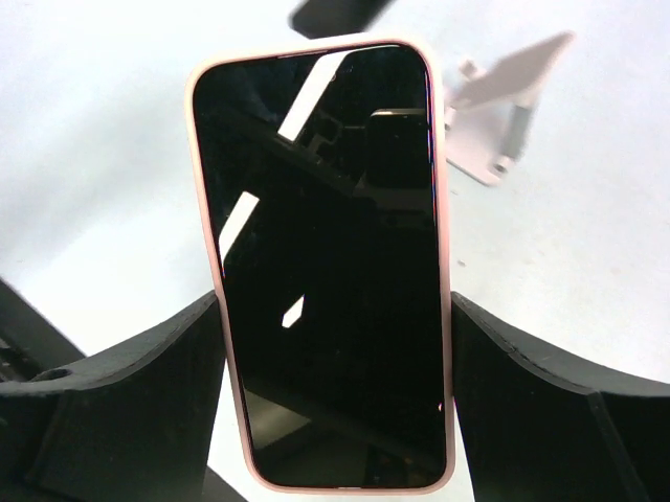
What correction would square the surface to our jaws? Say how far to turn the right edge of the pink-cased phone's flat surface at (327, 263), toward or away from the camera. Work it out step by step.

Normal (right, down, forward): [-0.09, 0.17, -0.98]
Line between the fingertips: [1.00, -0.01, -0.02]
Result: Turn it away from the camera by 4°.

